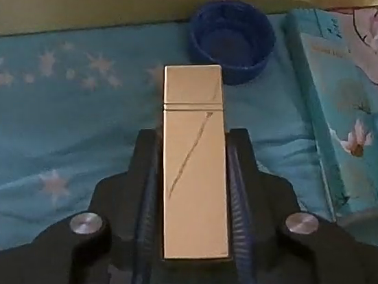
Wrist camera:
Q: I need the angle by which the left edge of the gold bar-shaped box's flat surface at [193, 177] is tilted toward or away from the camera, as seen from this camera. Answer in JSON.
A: {"direction": "none", "degrees": 0}
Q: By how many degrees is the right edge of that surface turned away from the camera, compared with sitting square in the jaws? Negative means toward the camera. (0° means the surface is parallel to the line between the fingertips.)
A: -1
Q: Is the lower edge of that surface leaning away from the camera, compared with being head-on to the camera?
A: no
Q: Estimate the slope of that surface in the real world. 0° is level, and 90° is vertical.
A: 7 degrees
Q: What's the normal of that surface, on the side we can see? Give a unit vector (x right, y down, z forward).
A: [-0.02, -0.38, -0.93]
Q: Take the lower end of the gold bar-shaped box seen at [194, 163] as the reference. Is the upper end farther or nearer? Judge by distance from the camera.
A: farther
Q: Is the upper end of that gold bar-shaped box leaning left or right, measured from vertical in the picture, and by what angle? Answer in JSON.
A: {"direction": "none", "degrees": 0}
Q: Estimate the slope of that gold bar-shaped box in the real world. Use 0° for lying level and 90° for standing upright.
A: 1 degree
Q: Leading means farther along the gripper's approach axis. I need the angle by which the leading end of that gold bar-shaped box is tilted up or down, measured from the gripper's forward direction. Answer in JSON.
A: {"direction": "up", "degrees": 38}
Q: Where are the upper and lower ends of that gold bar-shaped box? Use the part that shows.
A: [194, 65] and [193, 260]
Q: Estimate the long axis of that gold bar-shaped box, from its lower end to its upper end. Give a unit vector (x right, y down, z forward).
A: [0.01, -0.93, 0.37]
